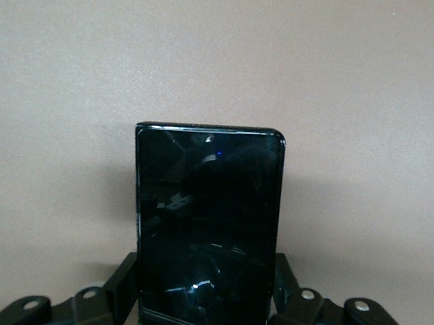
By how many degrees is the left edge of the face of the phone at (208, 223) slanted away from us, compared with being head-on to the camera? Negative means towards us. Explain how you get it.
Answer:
Normal (right, down, forward): (-0.09, 0.16, -0.98)
Result: 7
